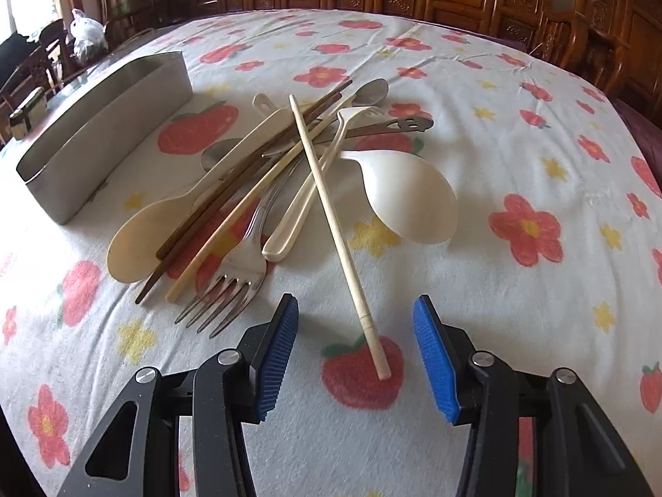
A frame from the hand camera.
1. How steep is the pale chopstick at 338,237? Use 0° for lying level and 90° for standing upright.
7 deg
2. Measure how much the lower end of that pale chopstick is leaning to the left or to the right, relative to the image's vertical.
To the right by 19 deg
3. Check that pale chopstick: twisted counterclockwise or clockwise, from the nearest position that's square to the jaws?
Counterclockwise
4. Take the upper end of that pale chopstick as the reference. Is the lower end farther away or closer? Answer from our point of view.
Closer
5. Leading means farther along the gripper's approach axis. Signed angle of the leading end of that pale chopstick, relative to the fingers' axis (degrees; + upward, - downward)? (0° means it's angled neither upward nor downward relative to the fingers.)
47
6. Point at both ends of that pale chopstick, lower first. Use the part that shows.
387,378 and 291,94
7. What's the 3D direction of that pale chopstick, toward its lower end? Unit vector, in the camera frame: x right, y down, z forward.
x=0.28, y=0.86, z=-0.43
